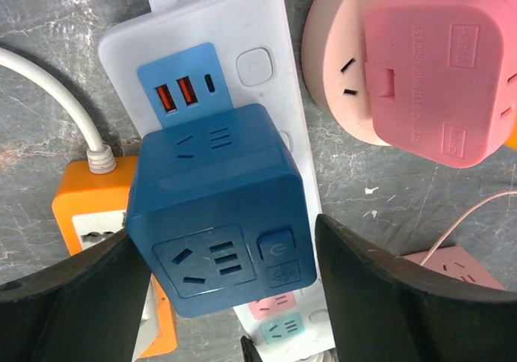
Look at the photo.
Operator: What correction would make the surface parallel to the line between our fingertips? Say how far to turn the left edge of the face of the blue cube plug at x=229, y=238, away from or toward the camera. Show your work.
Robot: Normal (right, down, forward): (0.17, 0.48, -0.86)
Line between the fingertips: (1.00, -0.01, 0.06)
Result: turn it away from the camera by 6°
